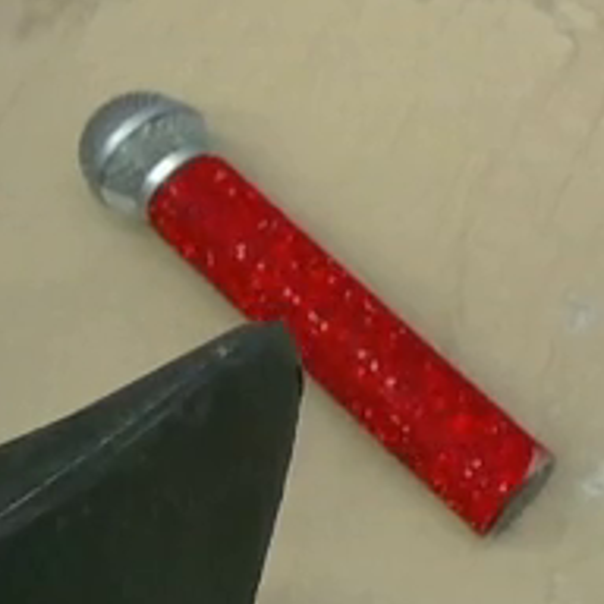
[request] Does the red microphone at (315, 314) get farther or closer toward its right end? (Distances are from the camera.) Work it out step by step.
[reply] Ends: right (520, 506); left (99, 110)
Axis, left to right (right, down, forward): [0.67, 0.65, -0.36]
Result: Closer.
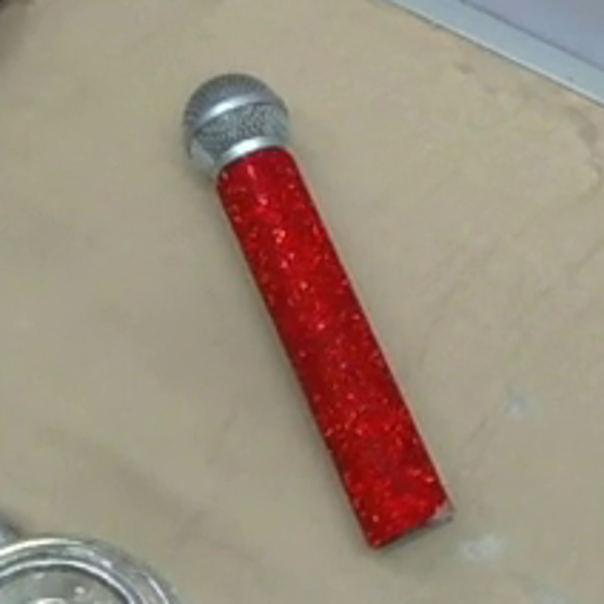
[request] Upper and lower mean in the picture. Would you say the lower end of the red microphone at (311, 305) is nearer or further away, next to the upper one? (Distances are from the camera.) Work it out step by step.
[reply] Ends: lower (410, 534); upper (214, 78)
Axis, upper to lower (right, down, forward): [0.38, 0.88, -0.29]
Result: Nearer.
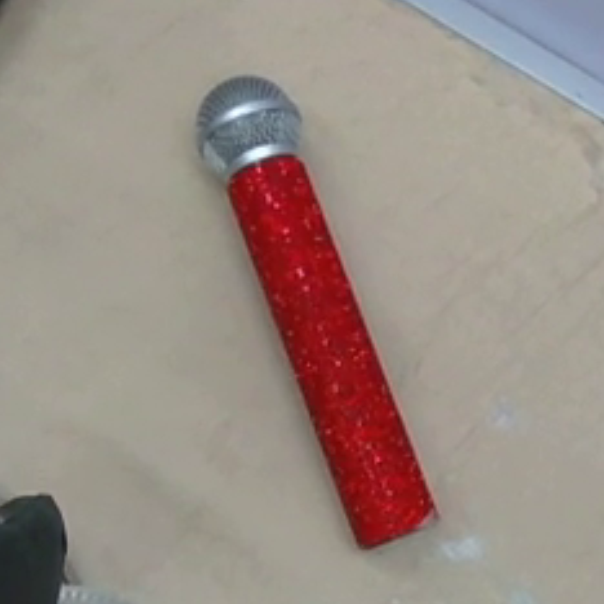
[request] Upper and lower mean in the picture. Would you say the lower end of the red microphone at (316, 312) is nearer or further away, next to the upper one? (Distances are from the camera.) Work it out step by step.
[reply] Ends: lower (401, 538); upper (228, 78)
Axis, upper to lower (right, down, forward): [0.34, 0.91, -0.25]
Result: Nearer.
